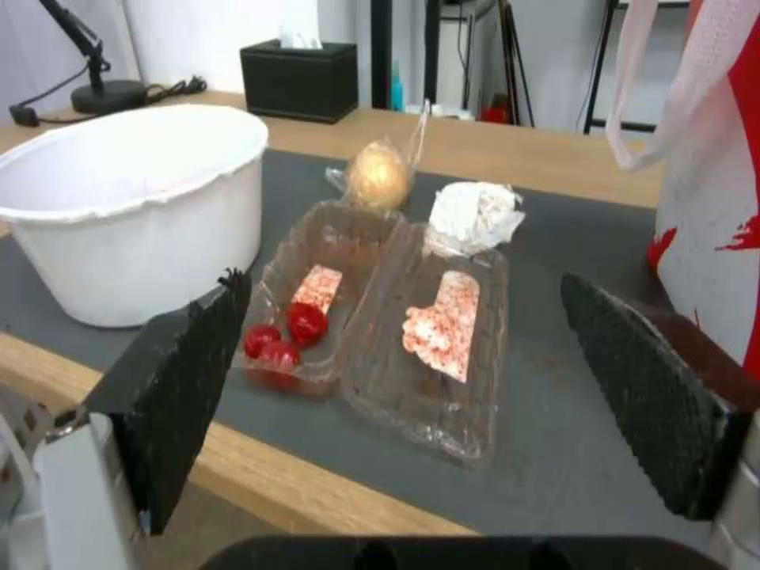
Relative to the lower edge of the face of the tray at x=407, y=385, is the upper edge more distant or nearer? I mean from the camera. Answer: more distant
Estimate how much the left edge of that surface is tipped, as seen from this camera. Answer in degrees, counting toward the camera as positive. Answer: 3
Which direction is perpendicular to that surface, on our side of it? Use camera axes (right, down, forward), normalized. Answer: x=0.00, y=-0.83, z=-0.56
